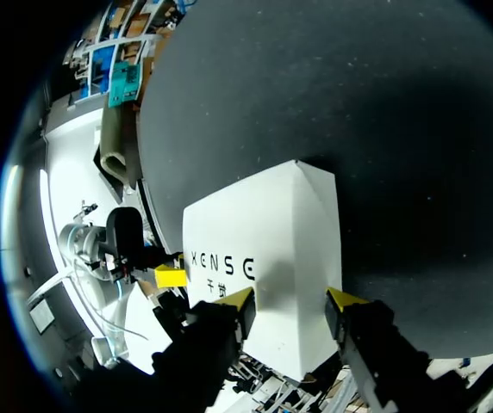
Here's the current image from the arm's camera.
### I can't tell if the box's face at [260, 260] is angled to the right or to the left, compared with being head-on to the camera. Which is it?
left

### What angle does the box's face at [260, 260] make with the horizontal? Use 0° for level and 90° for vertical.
21°

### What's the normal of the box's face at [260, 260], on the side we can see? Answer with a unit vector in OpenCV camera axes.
x=-0.78, y=-0.07, z=-0.62

